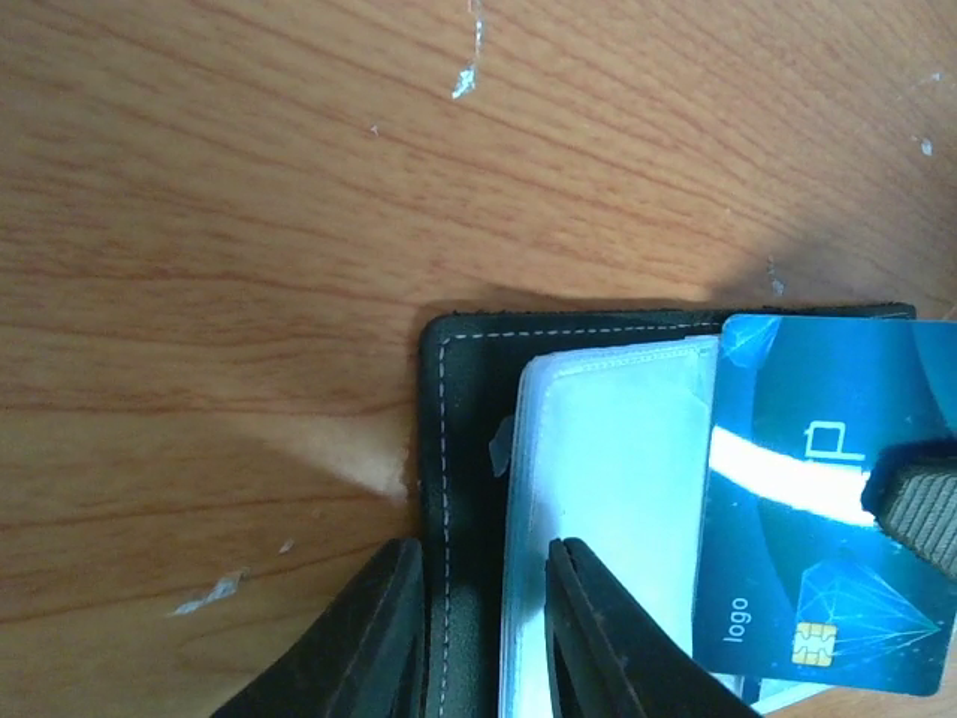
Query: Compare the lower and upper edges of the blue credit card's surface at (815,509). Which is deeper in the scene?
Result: lower
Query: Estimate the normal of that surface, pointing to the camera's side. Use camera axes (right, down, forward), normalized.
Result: [-0.09, 0.15, -0.98]
